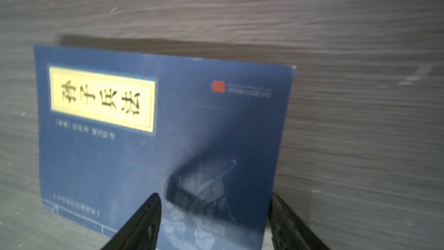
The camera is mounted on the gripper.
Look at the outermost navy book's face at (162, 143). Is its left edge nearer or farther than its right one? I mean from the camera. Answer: farther
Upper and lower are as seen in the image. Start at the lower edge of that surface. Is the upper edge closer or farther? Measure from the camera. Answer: closer
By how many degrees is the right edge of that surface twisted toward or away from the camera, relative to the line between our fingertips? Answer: toward by 15°
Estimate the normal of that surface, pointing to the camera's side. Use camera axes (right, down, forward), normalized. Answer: x=-0.21, y=0.17, z=-0.96
